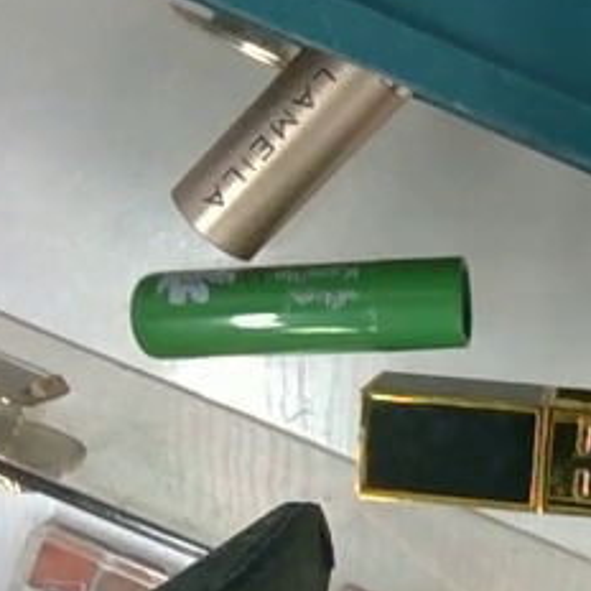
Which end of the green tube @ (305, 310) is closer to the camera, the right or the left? right
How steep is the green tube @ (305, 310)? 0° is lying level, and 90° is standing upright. 2 degrees
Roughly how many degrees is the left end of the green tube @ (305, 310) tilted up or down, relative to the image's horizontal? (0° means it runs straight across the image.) 3 degrees down
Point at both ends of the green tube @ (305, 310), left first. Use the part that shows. (130, 318) and (470, 302)
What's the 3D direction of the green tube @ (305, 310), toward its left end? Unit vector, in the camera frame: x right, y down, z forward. x=-0.95, y=0.05, z=0.30
